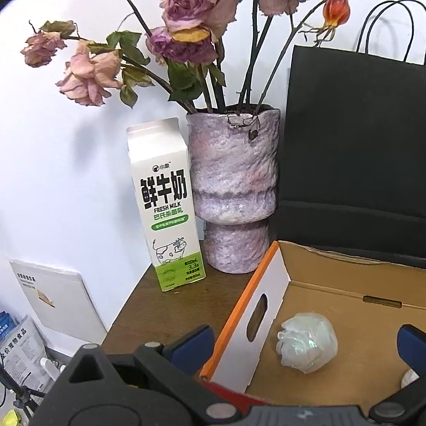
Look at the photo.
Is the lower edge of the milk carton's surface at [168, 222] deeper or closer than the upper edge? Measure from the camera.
deeper
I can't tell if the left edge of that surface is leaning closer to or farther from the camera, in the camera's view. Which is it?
closer
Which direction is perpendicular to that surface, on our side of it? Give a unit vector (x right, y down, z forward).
[0.34, 0.37, -0.86]
